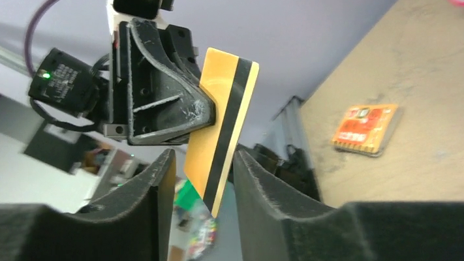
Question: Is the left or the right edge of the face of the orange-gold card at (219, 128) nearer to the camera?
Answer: the right edge

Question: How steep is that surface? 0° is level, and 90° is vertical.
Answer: 30 degrees

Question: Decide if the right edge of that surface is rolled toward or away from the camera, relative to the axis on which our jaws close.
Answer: toward the camera

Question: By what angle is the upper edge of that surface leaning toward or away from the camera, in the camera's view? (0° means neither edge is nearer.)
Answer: away from the camera by 7 degrees

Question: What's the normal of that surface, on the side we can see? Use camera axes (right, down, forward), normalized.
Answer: x=-0.78, y=-0.07, z=-0.63

